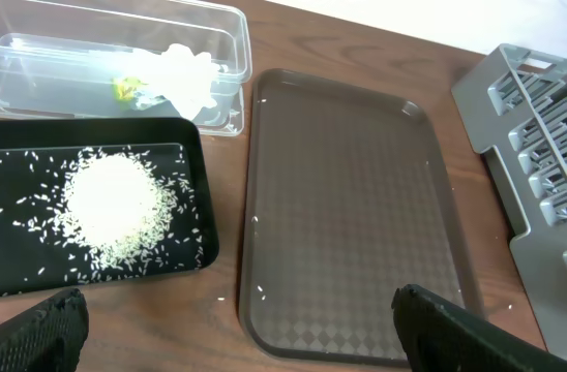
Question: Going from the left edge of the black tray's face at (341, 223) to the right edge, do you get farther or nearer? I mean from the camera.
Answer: Farther.

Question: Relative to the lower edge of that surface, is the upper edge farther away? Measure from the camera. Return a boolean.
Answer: True

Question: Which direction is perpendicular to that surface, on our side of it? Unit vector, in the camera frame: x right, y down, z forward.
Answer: (0.32, -0.48, -0.82)

